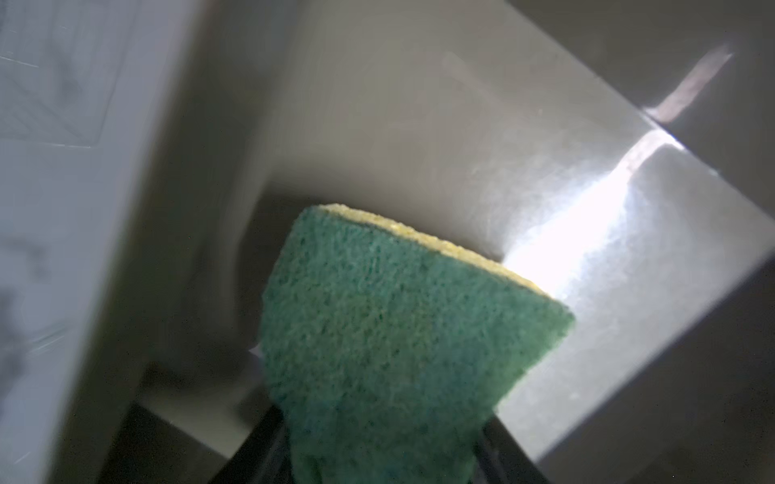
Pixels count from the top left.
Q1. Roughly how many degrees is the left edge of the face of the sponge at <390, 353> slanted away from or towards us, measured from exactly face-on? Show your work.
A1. Normal (right, down, forward): x=-0.01, y=0.17, z=-0.98
Result: 1 deg away

